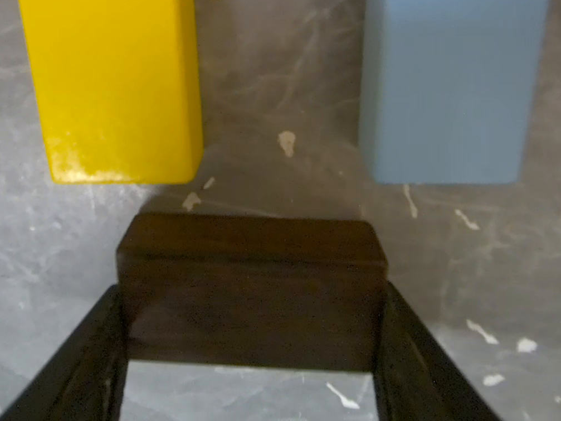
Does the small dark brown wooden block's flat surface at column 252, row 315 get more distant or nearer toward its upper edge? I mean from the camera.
nearer
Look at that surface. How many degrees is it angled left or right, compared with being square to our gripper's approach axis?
left by 2°
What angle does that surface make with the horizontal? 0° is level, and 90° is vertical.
3°
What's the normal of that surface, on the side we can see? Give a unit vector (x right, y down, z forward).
(0.06, 0.48, -0.87)
